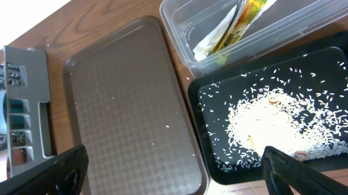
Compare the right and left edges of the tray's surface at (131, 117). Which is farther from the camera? left
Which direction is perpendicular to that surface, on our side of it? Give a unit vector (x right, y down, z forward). x=-0.33, y=-0.11, z=-0.94
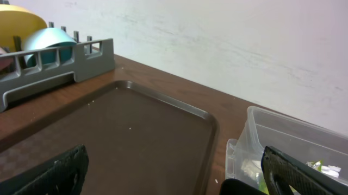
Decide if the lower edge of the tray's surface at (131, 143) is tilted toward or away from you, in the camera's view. toward
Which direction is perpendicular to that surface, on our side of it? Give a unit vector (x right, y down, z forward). x=0.22, y=-0.84, z=-0.49
